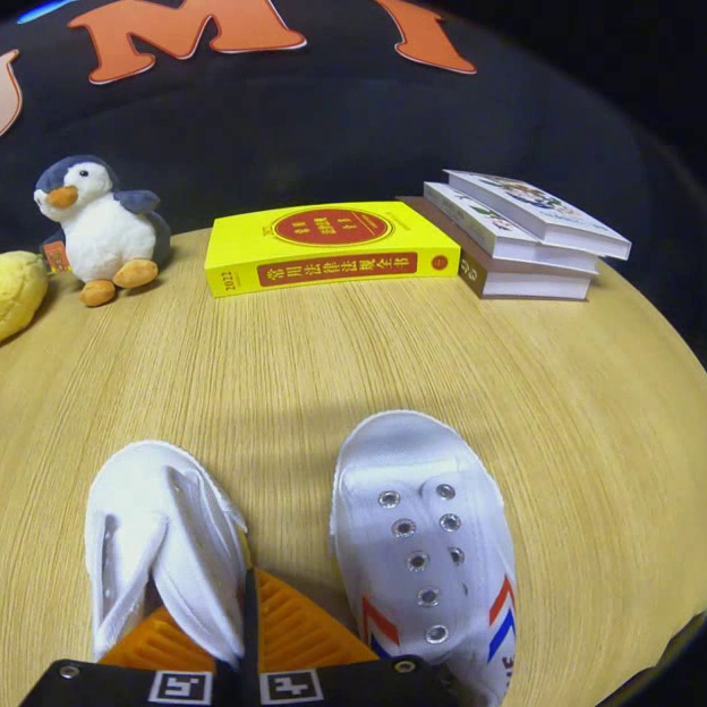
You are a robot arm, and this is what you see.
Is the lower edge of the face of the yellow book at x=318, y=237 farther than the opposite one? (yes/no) No.
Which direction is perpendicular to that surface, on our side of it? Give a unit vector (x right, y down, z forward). (0.03, -0.72, -0.70)
